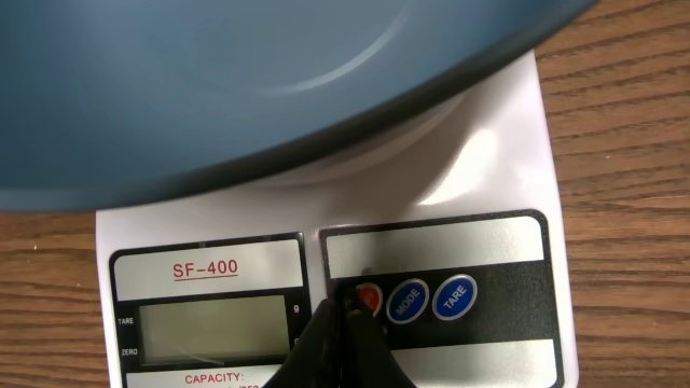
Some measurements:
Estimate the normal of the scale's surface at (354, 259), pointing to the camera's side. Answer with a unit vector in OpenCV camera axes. [-0.11, -0.03, -0.99]
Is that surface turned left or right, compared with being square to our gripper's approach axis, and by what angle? 7° left
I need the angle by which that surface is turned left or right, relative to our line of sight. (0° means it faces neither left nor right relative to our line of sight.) 5° left
